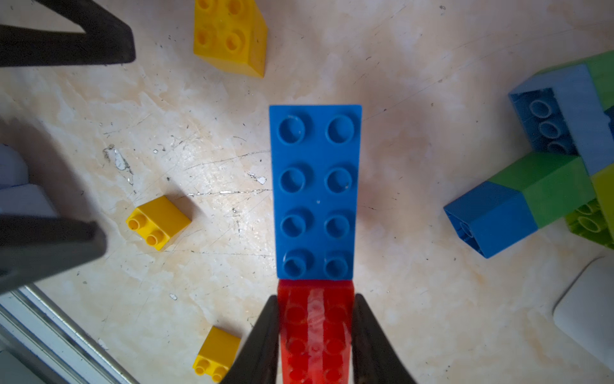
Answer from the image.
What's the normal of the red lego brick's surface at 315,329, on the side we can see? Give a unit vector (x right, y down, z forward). x=-0.04, y=0.24, z=-0.97
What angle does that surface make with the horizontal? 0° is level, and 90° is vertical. 1 degree
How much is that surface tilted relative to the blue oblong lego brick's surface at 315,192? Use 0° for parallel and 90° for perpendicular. 1 degree
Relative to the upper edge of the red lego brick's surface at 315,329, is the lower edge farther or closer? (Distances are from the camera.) farther
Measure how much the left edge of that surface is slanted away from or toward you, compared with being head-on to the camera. away by 1 degree
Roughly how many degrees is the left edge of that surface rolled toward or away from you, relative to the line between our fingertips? away by 1 degree
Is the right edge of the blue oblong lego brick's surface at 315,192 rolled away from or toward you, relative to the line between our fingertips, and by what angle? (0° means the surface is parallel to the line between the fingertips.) toward by 2 degrees
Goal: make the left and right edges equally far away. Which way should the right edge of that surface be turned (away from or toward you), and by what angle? turn it away from me by 1 degree
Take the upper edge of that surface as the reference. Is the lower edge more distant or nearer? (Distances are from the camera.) more distant
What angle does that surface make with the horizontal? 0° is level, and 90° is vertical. 1 degree
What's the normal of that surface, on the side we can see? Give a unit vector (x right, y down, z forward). x=-0.05, y=0.25, z=-0.97
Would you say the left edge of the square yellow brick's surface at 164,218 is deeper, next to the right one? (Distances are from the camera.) no
